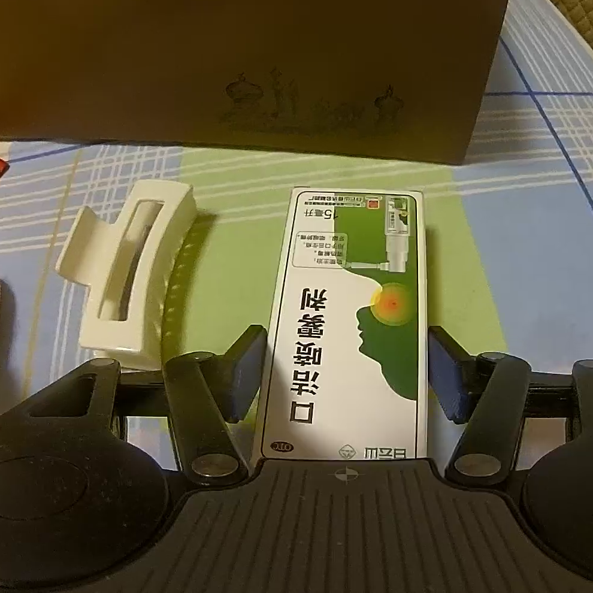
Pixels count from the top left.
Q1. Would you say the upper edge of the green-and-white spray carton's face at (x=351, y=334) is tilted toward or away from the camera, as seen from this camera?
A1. away from the camera

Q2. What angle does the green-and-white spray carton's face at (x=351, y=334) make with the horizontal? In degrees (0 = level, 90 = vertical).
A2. 1 degree

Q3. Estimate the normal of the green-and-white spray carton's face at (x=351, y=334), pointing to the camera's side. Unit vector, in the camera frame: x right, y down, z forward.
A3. x=-0.12, y=-0.41, z=-0.91

